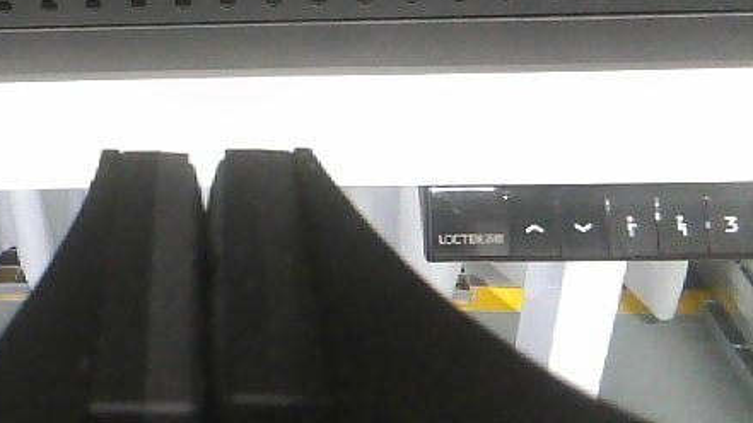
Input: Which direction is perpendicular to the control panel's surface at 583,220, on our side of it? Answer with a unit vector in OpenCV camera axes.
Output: (0.12, 0.25, -0.96)
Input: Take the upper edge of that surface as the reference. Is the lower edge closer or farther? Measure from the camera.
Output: farther
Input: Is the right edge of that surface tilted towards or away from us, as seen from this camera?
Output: away from us
